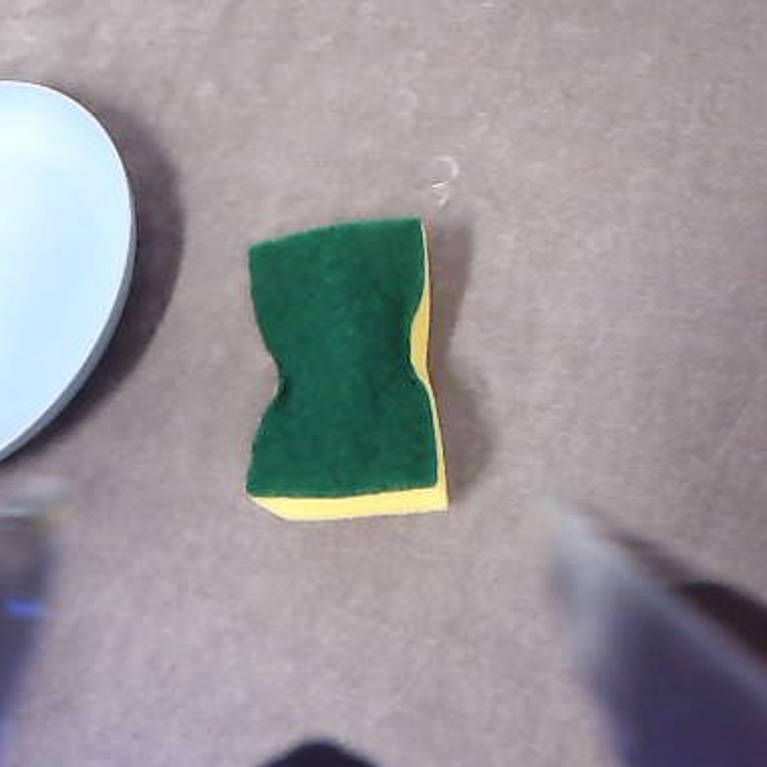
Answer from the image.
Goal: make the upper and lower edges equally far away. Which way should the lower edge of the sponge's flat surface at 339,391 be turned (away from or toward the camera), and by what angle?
turn it 17° away from the camera

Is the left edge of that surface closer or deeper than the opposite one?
deeper

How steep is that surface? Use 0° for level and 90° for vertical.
4°

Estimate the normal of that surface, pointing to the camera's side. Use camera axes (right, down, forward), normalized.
(-0.20, -0.30, -0.93)

